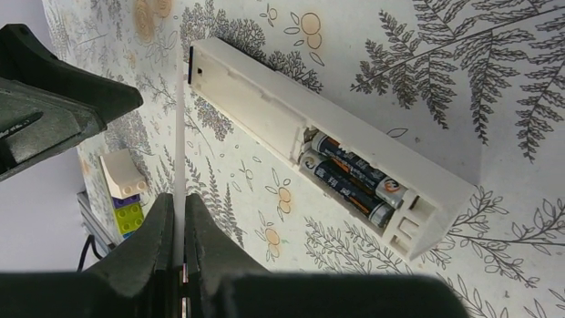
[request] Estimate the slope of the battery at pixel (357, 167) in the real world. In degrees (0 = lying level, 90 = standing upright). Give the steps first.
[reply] Ends: right (404, 201); left (313, 137)
Axis, left to right (right, down, forward): x=0.62, y=0.52, z=-0.59
Up: x=-0.73, y=0.29, z=-0.62
Result: 4 degrees
